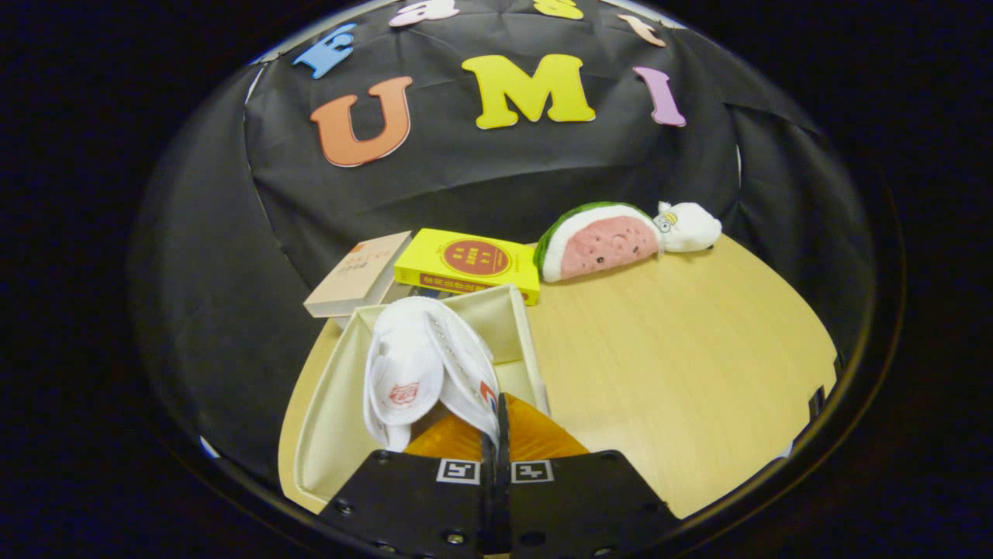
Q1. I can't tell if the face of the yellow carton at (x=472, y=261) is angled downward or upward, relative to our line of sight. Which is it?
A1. Upward.

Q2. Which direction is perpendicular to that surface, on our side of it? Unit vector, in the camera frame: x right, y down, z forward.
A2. [0.17, -0.74, -0.65]

